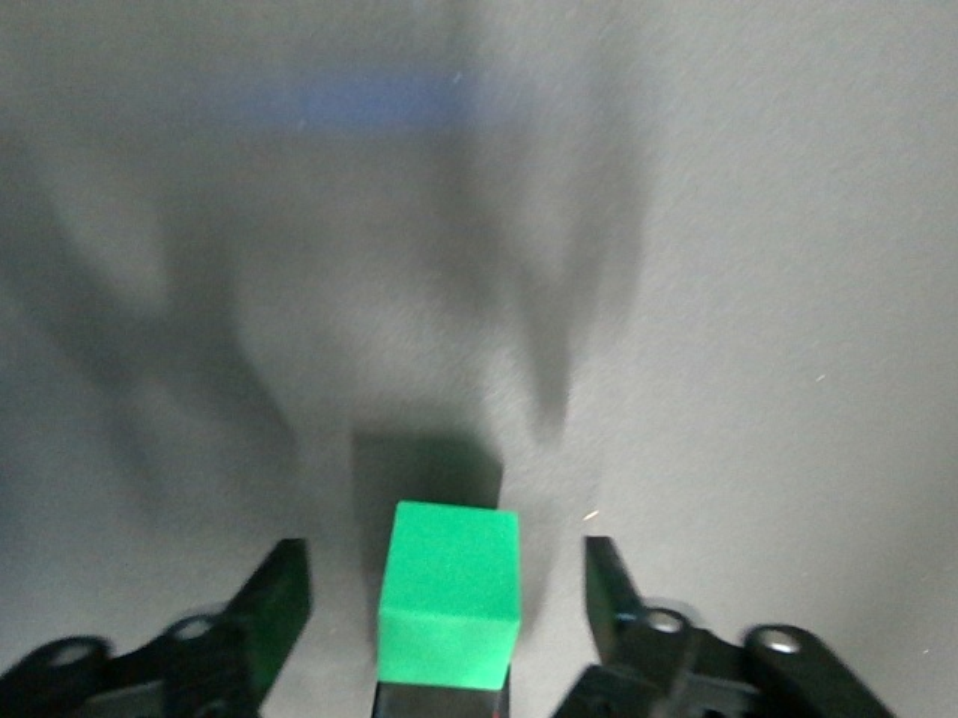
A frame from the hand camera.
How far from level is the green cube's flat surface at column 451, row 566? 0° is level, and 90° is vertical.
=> 89°
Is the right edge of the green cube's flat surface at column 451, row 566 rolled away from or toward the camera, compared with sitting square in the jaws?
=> Away
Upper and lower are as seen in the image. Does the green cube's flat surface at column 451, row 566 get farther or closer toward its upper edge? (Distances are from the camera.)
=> Farther
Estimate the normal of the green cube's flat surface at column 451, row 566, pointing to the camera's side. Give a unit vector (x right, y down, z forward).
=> x=0.14, y=-0.84, z=-0.52
